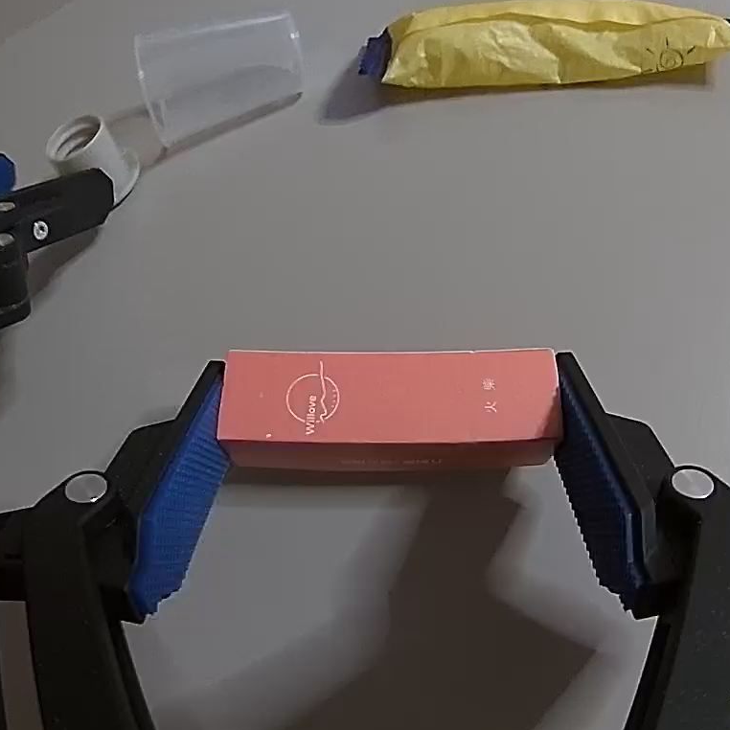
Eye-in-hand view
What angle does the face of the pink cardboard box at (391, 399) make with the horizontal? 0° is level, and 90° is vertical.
8 degrees
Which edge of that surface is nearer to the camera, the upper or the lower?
the lower edge
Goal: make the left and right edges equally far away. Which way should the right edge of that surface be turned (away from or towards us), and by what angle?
turn it away from us by 1 degree
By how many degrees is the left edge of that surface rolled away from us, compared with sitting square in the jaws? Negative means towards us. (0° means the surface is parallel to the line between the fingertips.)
2
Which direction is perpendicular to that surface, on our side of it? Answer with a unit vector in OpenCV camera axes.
(-0.06, -0.39, -0.92)
